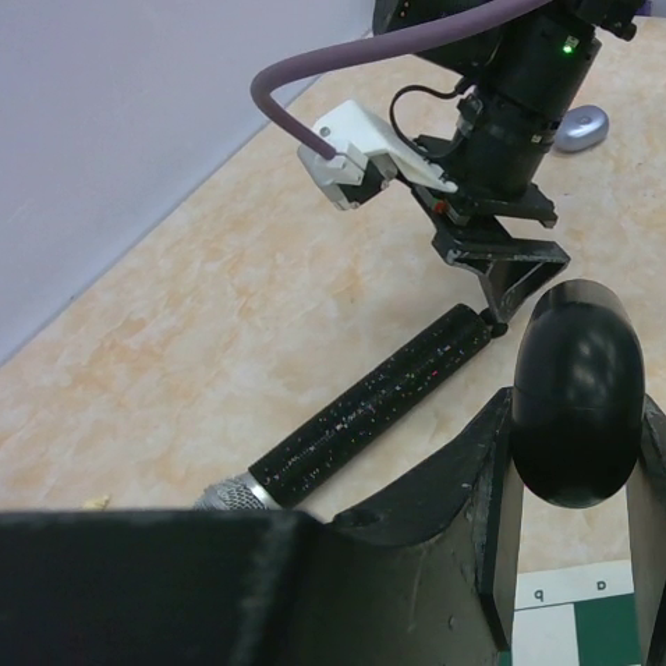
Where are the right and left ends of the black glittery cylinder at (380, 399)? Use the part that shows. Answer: (479, 314) and (270, 495)
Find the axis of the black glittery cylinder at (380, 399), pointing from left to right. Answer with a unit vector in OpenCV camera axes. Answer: (0.76, -0.62, 0.18)
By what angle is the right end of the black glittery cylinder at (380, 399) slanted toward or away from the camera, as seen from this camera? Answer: Away from the camera by 10 deg.
